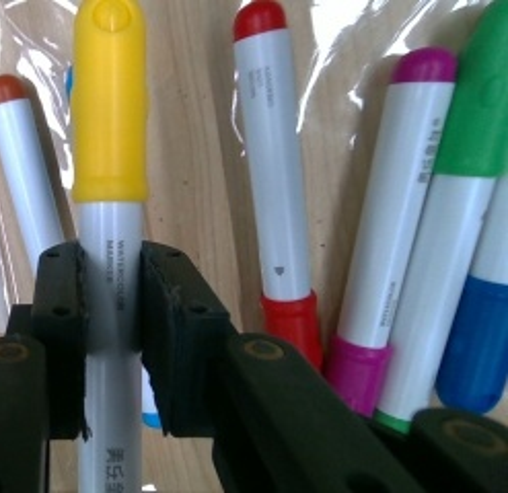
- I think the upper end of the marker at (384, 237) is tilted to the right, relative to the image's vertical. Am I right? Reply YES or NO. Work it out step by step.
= Ends: upper (429, 47); lower (344, 408)
Result: YES
